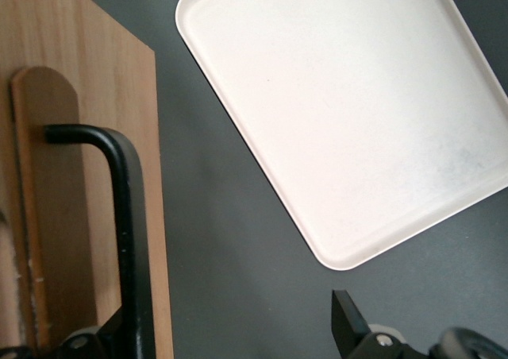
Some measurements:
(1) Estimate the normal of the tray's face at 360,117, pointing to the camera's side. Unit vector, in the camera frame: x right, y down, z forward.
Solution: [-0.12, 0.09, -0.99]
